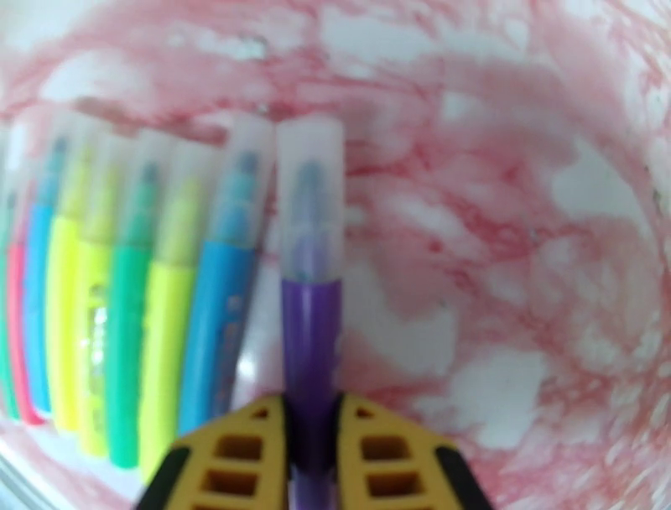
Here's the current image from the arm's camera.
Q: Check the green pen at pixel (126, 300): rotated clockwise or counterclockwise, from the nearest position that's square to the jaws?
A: clockwise
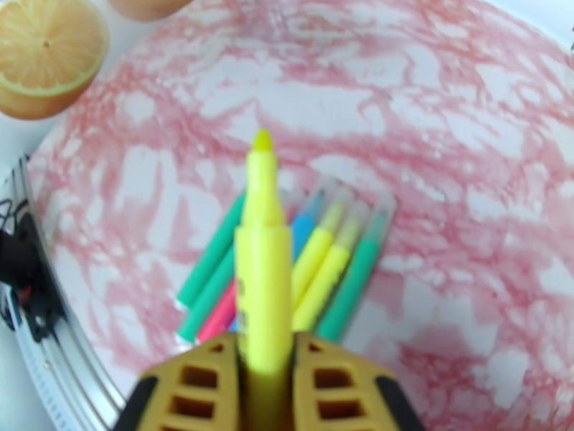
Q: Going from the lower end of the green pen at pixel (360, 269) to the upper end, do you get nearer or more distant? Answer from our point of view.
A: more distant
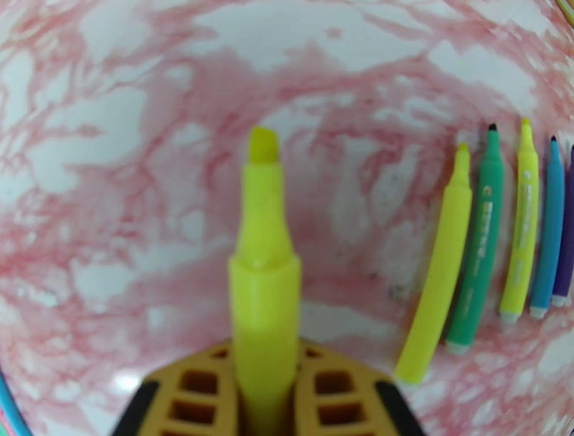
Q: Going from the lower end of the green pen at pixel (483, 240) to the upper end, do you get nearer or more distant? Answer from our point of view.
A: more distant
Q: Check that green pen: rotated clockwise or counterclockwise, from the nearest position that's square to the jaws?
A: clockwise
